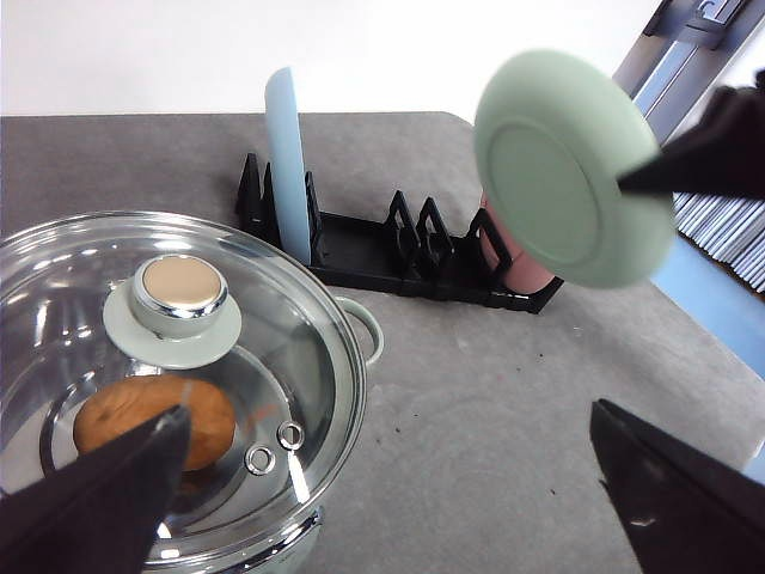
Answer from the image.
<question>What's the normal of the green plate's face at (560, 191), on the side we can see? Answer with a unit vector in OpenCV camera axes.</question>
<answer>[-0.82, 0.52, -0.24]</answer>
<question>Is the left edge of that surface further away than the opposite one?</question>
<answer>Yep</answer>
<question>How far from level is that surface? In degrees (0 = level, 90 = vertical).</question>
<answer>60°</answer>
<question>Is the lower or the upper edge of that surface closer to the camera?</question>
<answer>The upper edge</answer>
